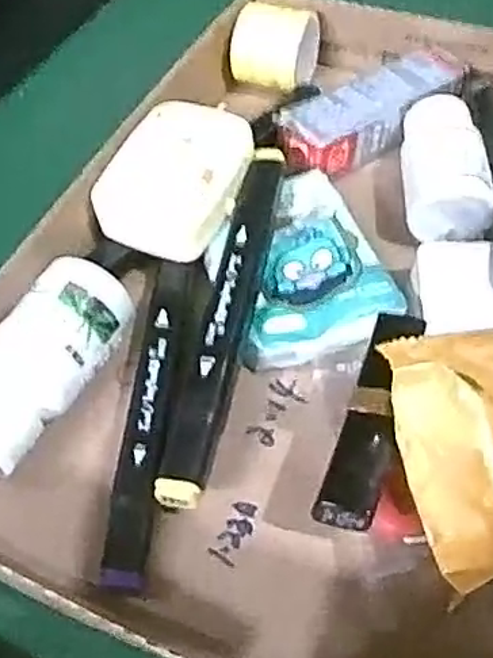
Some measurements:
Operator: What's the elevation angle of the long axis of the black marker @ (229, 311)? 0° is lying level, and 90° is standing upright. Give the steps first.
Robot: Ends: upper (281, 107); lower (171, 509)
Axis, lower to upper (right, down, forward): (0.19, -0.84, 0.51)
Up: (0.04, -0.57, -0.82)
Result: 4°
